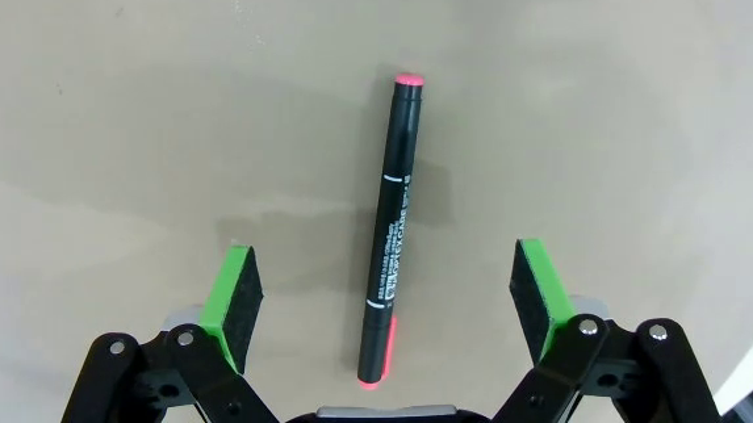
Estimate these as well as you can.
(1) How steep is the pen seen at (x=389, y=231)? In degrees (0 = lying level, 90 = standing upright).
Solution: 0°.
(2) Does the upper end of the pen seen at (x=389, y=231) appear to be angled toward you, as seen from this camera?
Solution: Yes.
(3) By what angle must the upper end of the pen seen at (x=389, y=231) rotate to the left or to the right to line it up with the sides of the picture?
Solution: Turn it 7° to the left.
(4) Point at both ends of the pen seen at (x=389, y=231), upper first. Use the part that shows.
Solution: (x=409, y=74) and (x=368, y=388)
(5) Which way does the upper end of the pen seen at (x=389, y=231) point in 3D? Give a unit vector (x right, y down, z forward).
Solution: x=0.10, y=-0.90, z=-0.43
